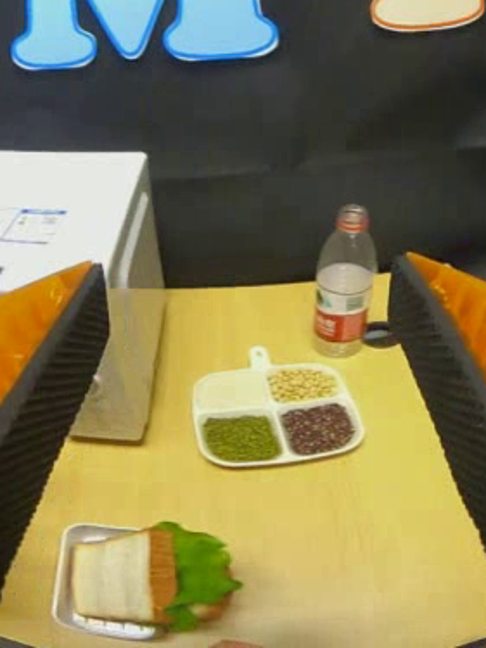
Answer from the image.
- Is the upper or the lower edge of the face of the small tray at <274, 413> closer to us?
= Lower.
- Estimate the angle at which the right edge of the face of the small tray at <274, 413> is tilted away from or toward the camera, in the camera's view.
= 0 degrees.
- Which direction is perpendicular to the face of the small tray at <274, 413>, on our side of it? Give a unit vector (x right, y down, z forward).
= [-0.03, -0.68, -0.73]
